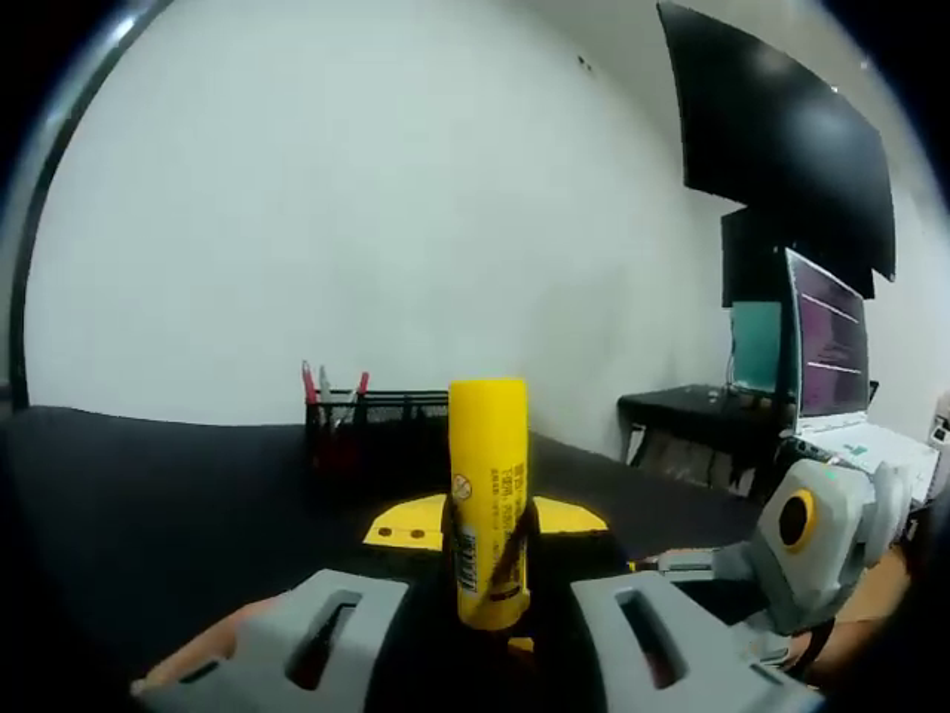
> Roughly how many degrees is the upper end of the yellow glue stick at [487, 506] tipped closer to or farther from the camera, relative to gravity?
Farther from the camera by 10 degrees
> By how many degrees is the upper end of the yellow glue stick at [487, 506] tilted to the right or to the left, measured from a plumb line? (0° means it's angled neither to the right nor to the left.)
To the left by 4 degrees
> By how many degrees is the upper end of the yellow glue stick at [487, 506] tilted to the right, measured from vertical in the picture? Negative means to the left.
1
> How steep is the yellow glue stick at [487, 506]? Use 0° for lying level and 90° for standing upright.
79 degrees
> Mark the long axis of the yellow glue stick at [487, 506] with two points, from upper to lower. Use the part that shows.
[489, 379] and [484, 630]
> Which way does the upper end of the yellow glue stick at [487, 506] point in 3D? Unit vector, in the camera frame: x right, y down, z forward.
[0.02, -0.99, 0.11]
